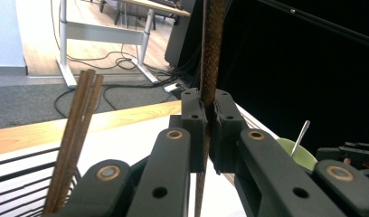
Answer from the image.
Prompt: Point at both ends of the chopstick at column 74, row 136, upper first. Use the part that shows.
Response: column 93, row 70 and column 51, row 213

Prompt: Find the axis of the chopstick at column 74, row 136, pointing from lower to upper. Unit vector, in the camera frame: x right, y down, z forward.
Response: [0.17, -0.96, 0.22]

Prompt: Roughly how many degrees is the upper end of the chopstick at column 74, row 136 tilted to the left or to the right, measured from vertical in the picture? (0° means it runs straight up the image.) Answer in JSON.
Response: {"direction": "right", "degrees": 17}

